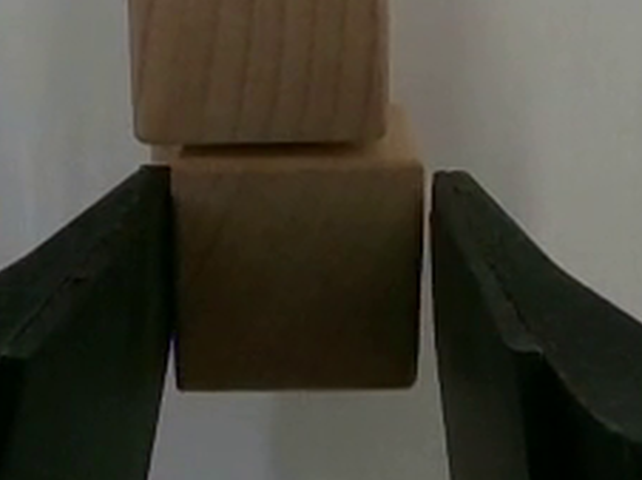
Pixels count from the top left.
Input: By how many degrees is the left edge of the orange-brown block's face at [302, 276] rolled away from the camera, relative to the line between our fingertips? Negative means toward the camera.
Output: -2
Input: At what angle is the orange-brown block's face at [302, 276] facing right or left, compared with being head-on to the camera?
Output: 1° left.
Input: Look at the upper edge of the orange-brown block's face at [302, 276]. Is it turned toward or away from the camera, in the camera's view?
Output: Toward.
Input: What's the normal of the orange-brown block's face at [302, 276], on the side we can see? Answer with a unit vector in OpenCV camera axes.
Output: (0.01, 0.36, -0.93)
